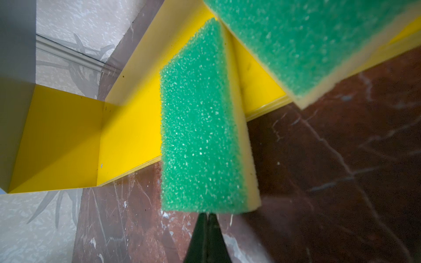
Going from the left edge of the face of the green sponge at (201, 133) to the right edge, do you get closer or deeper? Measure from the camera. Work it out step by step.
Normal (right, down, forward): x=-0.66, y=-0.16, z=-0.74
Result: Closer.
